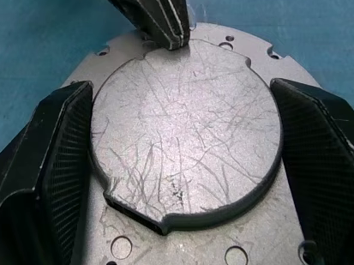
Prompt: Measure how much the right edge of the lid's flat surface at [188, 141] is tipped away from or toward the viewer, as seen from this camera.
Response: 3 deg away from the viewer

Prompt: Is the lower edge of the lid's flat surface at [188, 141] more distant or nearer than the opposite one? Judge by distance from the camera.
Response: nearer

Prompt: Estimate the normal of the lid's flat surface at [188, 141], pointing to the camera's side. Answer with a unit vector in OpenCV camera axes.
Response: (0.02, -0.54, -0.84)

